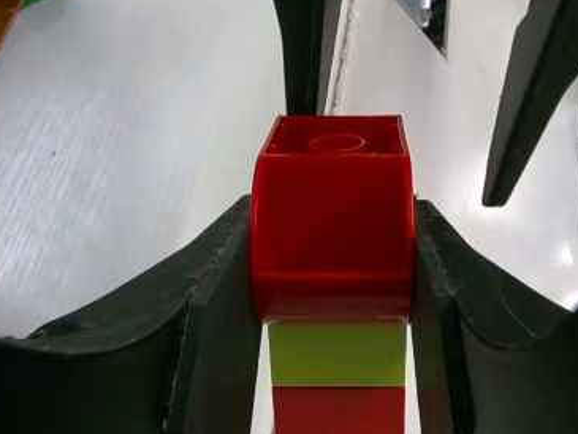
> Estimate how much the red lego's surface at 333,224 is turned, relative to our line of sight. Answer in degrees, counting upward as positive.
11
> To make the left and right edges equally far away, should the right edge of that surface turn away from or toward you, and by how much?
Turn it away from me by 4 deg
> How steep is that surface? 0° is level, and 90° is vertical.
54 deg
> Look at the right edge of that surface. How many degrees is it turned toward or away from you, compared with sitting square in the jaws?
Toward by 1 deg
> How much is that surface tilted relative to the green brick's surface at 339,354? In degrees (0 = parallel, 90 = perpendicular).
43 deg
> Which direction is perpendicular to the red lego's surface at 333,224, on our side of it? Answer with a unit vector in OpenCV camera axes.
[-0.13, -0.20, -0.97]
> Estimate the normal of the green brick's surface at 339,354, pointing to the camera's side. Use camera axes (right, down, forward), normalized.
[-0.10, 0.52, -0.85]
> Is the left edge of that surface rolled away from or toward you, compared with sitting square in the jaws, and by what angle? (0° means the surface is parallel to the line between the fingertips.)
0 deg
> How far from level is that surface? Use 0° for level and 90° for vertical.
64 deg
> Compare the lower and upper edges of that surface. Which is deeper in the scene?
Lower
